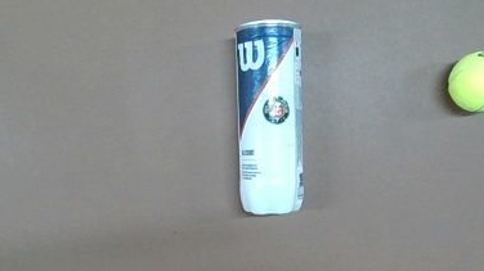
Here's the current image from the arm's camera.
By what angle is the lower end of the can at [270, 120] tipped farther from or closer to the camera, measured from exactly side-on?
2° closer to the camera.
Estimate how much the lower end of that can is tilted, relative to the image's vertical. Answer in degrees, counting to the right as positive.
1
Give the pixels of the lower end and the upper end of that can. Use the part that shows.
[273, 214] and [268, 19]
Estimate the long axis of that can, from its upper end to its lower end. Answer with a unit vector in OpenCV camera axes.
x=0.03, y=1.00, z=-0.01
